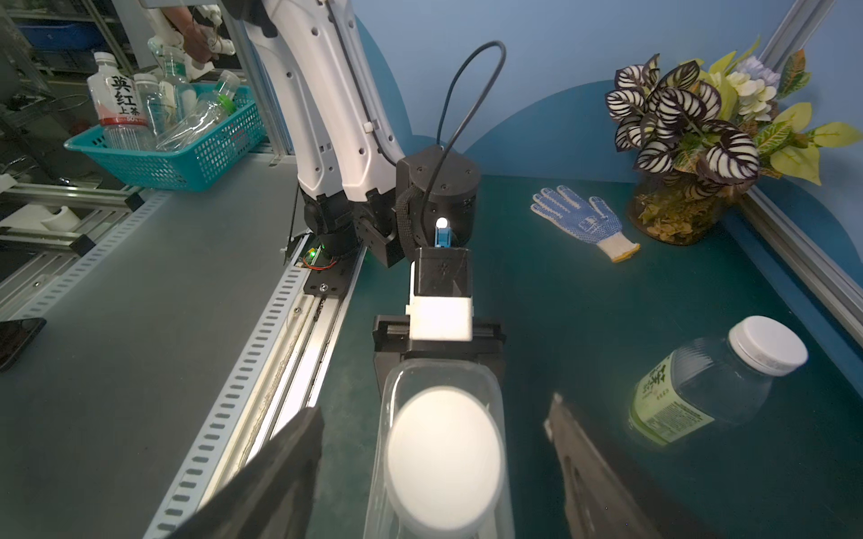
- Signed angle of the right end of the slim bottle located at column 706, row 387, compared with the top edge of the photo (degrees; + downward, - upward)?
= -30
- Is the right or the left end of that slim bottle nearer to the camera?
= Right.
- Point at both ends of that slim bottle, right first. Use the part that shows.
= column 796, row 334 and column 631, row 430
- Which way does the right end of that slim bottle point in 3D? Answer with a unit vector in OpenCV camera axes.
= [0.16, -0.67, -0.73]
